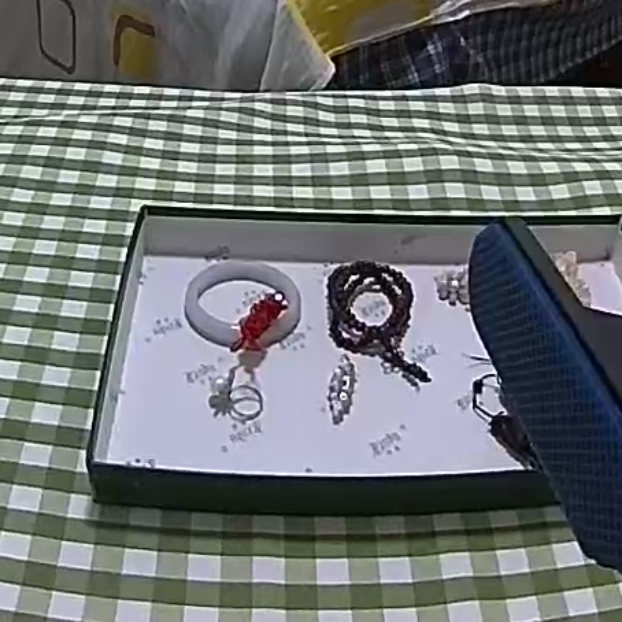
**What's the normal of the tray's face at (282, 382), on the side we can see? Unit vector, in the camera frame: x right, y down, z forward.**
x=0.10, y=-0.73, z=-0.68

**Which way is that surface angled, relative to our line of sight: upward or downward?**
up

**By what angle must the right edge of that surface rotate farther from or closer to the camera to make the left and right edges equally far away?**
turn it closer to the camera by 7°

